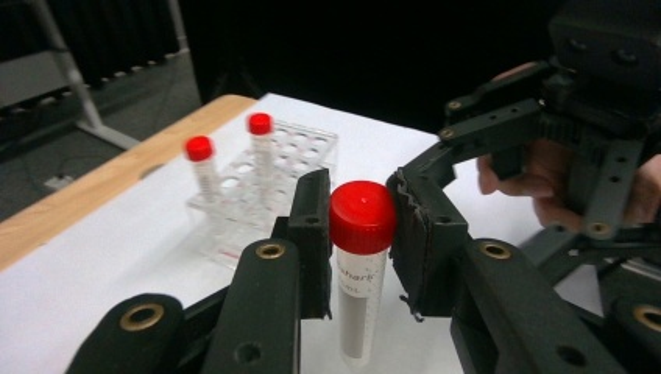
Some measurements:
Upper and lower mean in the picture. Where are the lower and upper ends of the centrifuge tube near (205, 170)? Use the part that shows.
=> (213, 202) and (196, 136)
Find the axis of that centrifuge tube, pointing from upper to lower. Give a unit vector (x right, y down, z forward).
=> (-0.05, 0.74, 0.67)
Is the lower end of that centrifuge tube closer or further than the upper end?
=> Further
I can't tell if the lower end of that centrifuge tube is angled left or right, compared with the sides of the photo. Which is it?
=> Right
